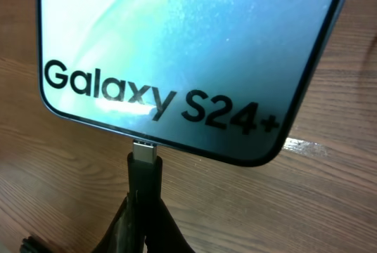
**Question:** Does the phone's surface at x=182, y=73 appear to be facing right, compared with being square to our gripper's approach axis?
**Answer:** Nope.

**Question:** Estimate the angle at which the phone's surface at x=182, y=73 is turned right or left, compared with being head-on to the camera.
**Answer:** 6° left.

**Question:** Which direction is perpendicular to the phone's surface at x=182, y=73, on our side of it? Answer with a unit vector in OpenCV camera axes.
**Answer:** [-0.09, 0.29, -0.95]

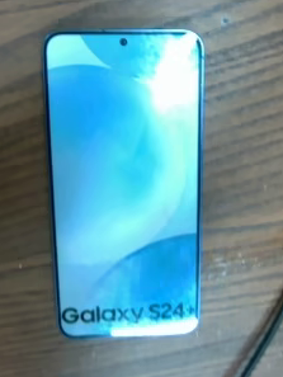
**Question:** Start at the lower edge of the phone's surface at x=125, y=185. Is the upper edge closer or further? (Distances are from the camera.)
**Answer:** Closer.

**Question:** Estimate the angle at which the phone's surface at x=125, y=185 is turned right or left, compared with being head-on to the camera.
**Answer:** 0°.

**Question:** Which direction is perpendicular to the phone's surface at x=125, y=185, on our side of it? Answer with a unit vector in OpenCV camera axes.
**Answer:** [0.04, 0.27, -0.96]

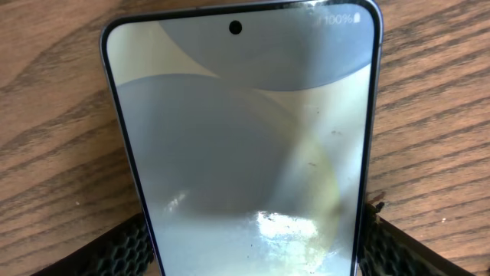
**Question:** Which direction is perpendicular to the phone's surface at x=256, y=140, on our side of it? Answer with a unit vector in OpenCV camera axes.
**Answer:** [-0.02, 0.37, -0.93]

